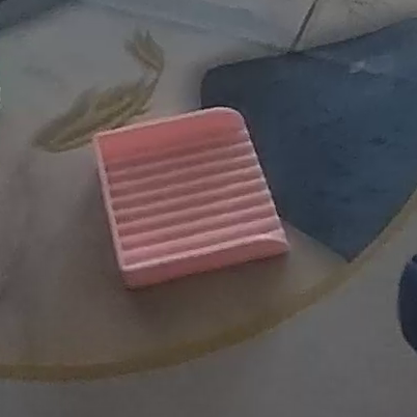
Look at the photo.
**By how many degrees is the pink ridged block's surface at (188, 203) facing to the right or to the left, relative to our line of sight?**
Right by 1°.

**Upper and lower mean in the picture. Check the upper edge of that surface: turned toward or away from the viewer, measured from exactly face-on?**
Away.

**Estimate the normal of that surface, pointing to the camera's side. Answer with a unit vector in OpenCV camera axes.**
[0.03, -0.53, -0.85]

